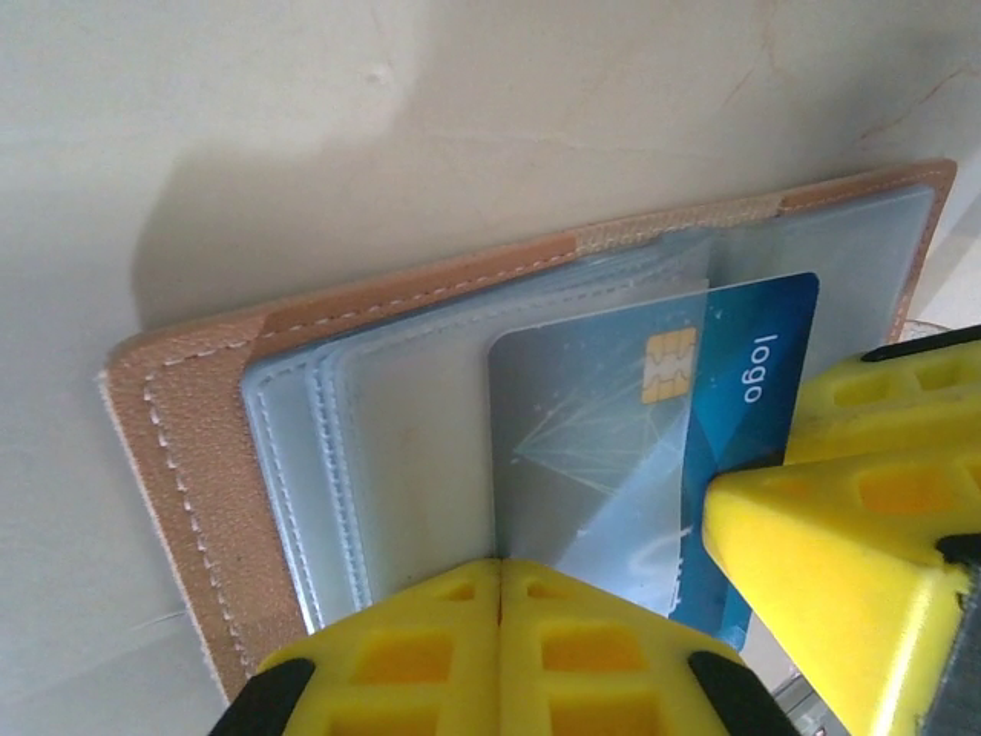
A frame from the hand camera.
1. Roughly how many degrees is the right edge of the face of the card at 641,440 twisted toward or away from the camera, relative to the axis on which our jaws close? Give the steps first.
Normal (right, down, forward): x=0.35, y=0.39, z=-0.85
Line between the fingertips: x=1.00, y=-0.02, z=-0.02
Result: away by 21 deg
